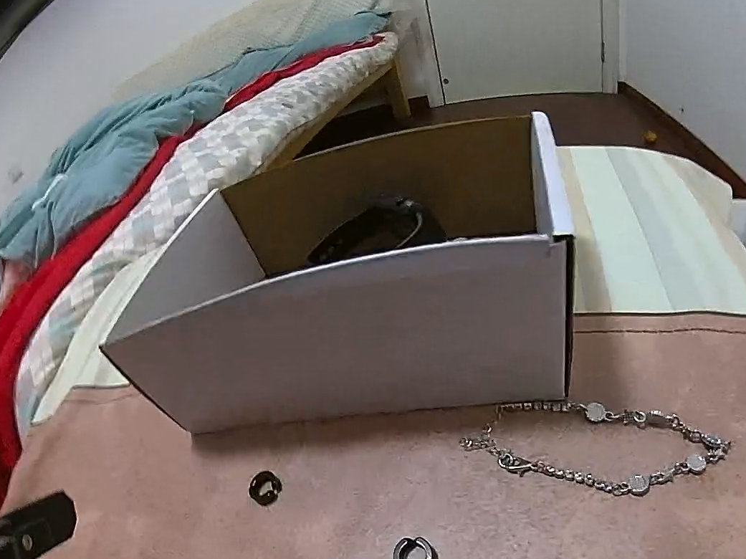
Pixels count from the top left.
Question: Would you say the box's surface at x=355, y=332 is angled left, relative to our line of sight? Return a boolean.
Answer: true

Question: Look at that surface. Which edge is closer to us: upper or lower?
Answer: upper

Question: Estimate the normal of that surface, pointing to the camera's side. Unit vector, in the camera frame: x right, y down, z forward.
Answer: (-0.18, 0.62, -0.76)

